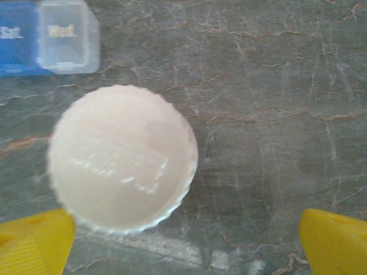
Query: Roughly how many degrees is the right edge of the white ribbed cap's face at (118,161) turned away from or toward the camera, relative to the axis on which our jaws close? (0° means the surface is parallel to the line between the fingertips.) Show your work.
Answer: Normal (right, down, forward): x=-0.01, y=-0.01, z=-1.00
Line between the fingertips: x=1.00, y=0.00, z=-0.01
Result: 0°.
